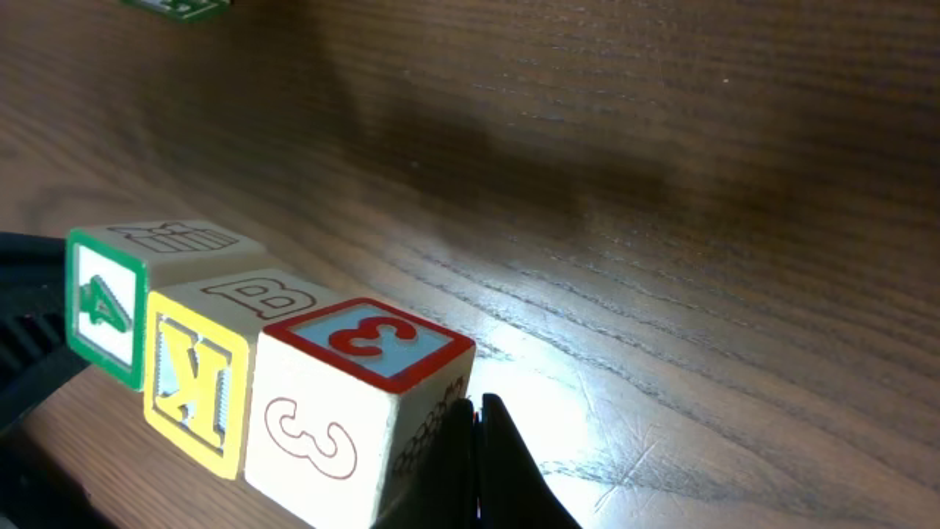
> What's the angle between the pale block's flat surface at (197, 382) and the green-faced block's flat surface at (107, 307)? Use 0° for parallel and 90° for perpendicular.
6 degrees
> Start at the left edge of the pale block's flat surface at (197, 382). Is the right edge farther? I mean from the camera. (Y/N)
N
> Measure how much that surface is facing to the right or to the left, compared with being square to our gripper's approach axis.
28 degrees left
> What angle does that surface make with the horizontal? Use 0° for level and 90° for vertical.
5 degrees
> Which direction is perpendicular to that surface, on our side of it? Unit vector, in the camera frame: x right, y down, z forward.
[-0.45, 0.05, -0.89]
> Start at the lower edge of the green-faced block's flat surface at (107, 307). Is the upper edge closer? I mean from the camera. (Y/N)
Y
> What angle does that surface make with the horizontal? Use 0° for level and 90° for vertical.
4 degrees
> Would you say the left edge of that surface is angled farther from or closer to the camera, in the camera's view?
farther
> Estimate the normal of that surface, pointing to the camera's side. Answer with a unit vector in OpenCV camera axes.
[-0.36, 0.08, -0.93]
